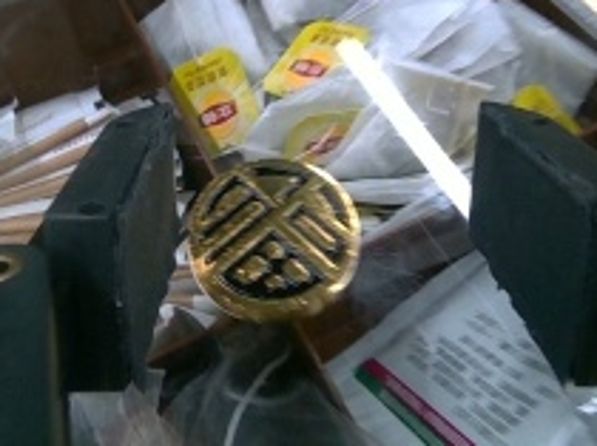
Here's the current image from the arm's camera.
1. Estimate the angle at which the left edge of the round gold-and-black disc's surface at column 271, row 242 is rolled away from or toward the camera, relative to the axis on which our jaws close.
Away from the camera by 4 deg.
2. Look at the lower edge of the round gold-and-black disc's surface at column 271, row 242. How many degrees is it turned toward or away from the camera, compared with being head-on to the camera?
Toward the camera by 23 deg.
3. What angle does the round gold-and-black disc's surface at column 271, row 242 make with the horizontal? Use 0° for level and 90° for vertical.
2 deg.
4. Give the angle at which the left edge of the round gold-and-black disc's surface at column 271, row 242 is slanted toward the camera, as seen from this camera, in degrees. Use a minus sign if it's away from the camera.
-3
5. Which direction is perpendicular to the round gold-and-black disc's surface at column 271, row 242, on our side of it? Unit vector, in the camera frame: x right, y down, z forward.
[-0.02, -0.42, -0.91]
